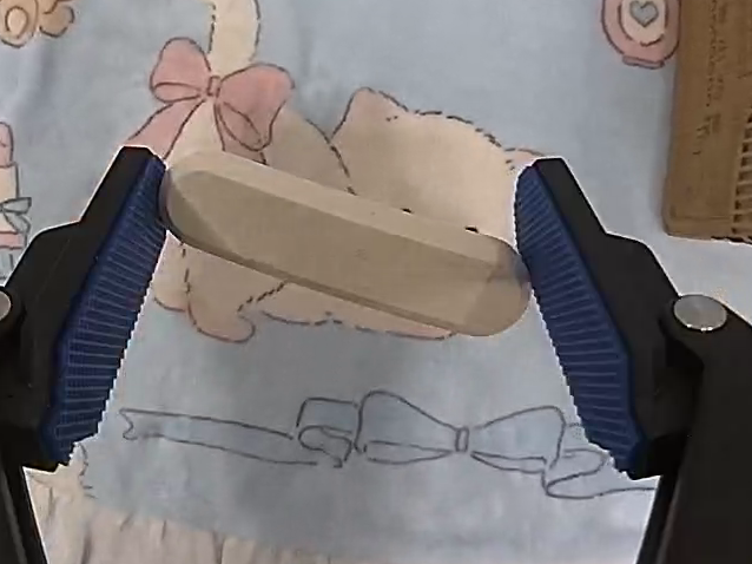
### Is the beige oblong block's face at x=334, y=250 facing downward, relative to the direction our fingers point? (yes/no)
No.

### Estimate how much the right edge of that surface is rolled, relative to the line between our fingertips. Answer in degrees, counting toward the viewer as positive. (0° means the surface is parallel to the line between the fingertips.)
2

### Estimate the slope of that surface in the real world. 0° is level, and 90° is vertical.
20 degrees.

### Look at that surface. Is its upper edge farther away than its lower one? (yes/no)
No.

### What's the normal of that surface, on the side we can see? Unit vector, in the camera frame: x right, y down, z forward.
x=0.02, y=0.37, z=-0.93

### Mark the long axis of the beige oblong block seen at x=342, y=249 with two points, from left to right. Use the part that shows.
x=162, y=182 and x=526, y=305

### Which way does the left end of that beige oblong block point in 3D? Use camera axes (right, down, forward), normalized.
x=-0.94, y=-0.31, z=-0.14

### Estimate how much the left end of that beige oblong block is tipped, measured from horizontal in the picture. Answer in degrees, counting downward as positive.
-19

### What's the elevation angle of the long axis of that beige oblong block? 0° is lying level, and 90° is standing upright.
11 degrees.

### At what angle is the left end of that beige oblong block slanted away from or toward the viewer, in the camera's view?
5 degrees toward the viewer.

